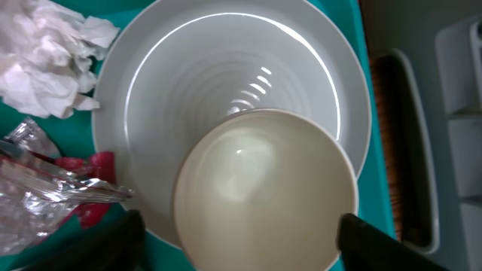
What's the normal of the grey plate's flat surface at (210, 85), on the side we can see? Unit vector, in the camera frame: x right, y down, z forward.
(0.10, 0.04, -0.99)
